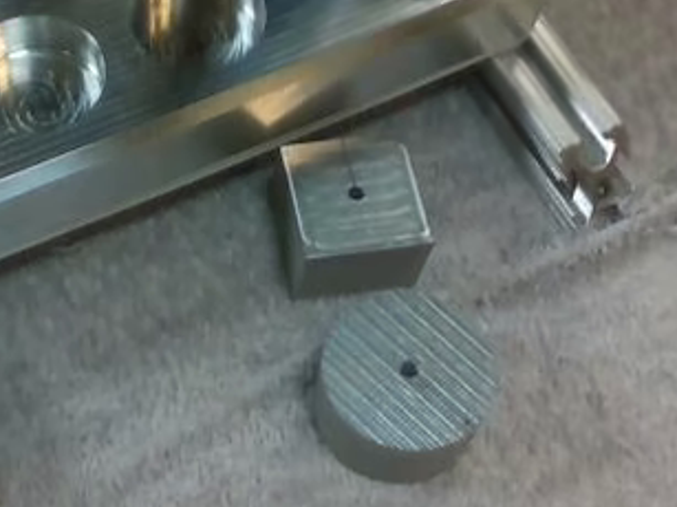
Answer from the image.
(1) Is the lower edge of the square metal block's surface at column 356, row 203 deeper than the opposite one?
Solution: No.
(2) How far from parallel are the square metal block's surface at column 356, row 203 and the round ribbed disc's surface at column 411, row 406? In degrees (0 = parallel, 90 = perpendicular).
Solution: 1 degree.
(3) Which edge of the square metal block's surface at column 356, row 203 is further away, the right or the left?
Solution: Right.
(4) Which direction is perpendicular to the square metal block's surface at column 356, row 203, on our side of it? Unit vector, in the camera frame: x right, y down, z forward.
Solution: x=0.11, y=-0.48, z=-0.87
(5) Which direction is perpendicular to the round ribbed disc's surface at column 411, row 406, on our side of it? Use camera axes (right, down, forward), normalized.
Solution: x=0.11, y=-0.45, z=-0.88
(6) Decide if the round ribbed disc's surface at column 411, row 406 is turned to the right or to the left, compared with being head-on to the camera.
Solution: Right.
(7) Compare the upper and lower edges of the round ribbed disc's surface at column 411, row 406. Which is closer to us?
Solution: Lower.
